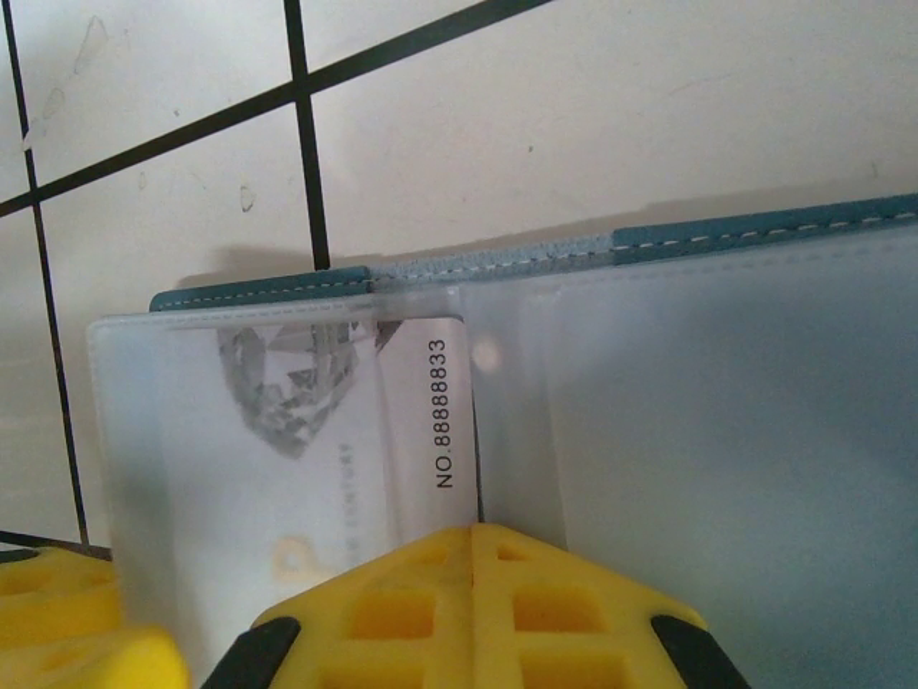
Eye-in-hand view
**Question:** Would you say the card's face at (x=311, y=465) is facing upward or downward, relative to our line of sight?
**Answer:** Down.

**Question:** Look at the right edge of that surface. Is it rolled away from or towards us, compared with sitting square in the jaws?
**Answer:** Towards.

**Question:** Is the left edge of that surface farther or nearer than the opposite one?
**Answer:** Farther.

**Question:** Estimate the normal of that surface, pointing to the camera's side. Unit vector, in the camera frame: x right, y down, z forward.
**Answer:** [-0.31, 0.11, -0.94]

